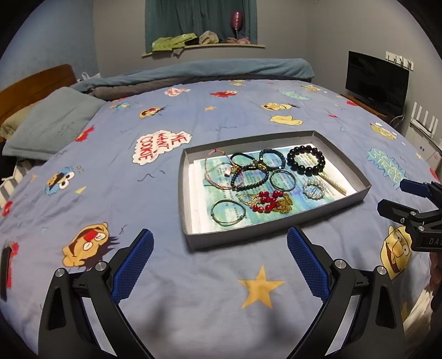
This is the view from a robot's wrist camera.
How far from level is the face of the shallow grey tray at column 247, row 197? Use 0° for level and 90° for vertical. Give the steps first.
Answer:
Normal (right, down, forward): x=-0.08, y=-0.74, z=-0.67
Up: x=-0.07, y=-0.74, z=-0.67
Result: 1 degree
